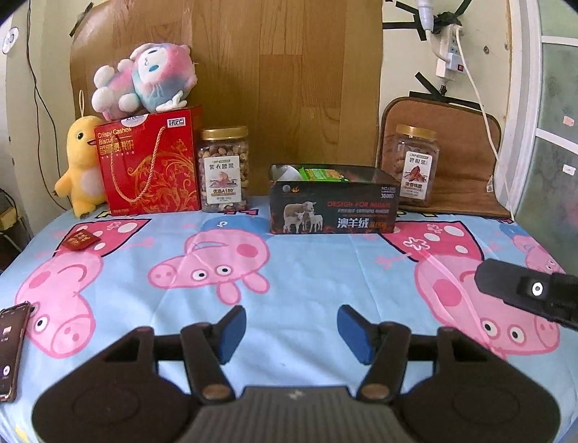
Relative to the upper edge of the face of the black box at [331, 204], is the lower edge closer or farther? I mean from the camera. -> farther
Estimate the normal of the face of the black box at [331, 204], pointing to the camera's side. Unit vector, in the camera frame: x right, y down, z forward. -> x=0.05, y=0.40, z=-0.92
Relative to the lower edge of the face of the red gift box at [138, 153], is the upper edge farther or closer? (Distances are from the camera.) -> closer
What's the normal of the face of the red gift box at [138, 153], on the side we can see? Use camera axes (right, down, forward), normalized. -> x=0.09, y=0.47, z=-0.88
